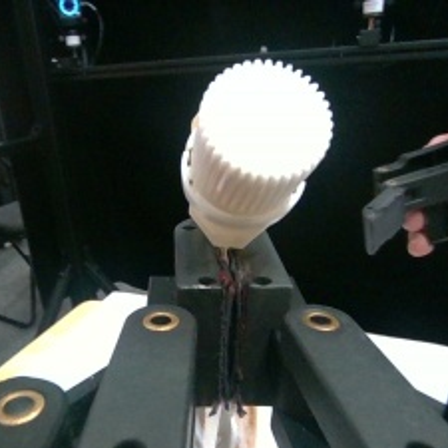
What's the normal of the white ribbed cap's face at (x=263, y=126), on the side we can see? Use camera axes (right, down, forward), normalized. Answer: [0.08, -0.17, -0.98]
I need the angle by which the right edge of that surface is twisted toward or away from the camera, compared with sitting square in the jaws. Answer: 2° toward
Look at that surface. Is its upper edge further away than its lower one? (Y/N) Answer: Y
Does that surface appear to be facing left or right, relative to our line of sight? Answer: right
